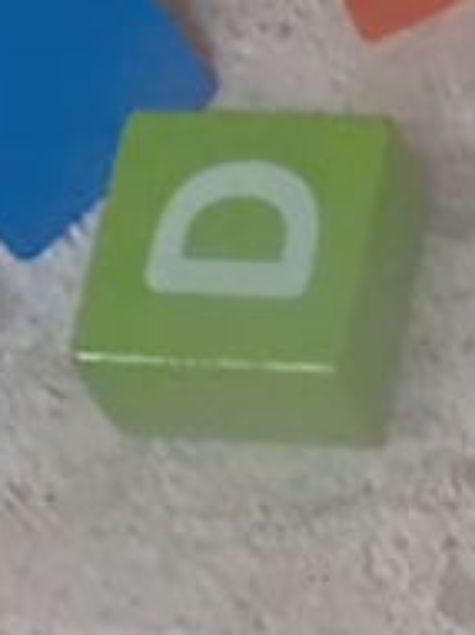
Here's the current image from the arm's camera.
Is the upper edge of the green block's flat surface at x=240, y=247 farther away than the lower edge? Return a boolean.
True
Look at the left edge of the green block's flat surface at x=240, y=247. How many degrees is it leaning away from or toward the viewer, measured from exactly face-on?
21° away from the viewer.
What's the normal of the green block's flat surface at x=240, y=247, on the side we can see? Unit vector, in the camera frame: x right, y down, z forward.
(-0.31, -0.49, -0.81)
